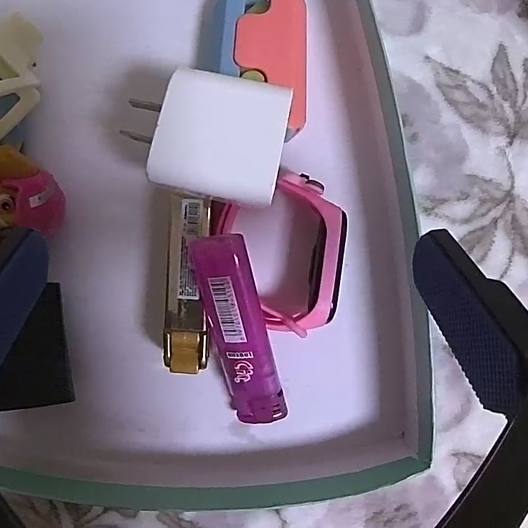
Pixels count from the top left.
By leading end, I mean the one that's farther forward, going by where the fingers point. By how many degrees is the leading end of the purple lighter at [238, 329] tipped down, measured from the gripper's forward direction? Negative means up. -71
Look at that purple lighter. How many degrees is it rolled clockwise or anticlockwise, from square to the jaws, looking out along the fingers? 14 deg anticlockwise
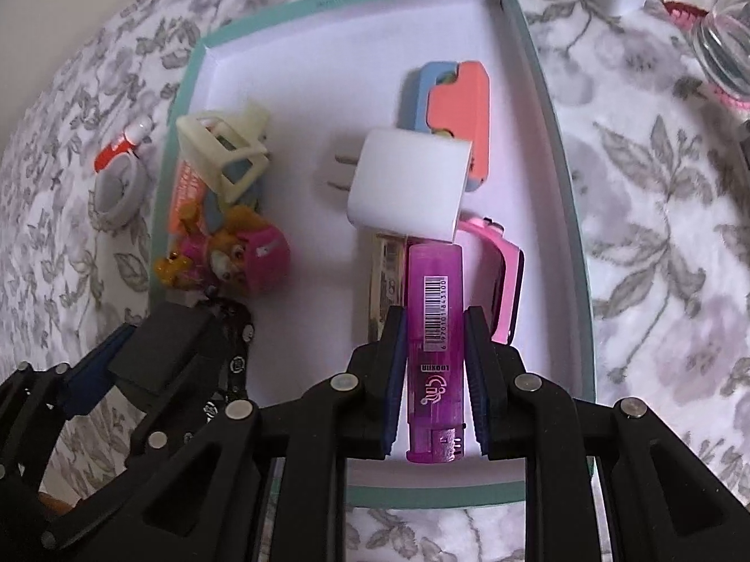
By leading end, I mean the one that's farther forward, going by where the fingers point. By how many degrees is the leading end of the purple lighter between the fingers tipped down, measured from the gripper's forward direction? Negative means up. -57
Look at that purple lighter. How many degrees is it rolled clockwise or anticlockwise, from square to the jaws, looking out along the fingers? 1 deg anticlockwise
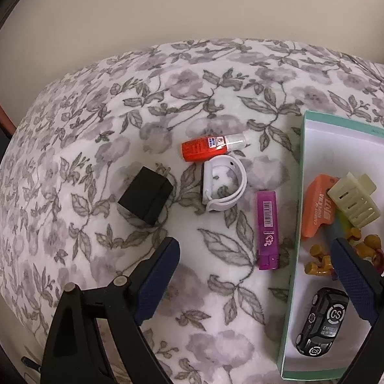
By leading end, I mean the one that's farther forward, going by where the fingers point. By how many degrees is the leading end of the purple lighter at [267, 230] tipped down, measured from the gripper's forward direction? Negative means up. -50
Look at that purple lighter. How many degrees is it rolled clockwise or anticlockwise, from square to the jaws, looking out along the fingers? 3 deg anticlockwise
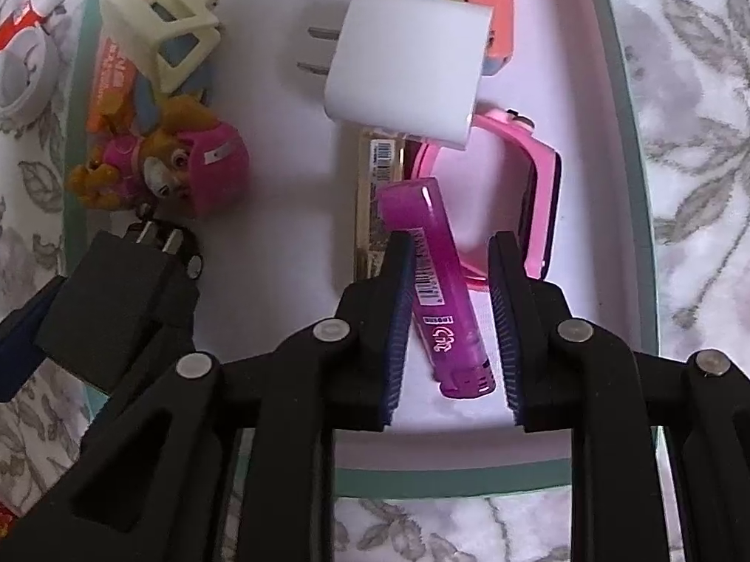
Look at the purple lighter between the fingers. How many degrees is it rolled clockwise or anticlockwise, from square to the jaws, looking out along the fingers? 12 deg anticlockwise
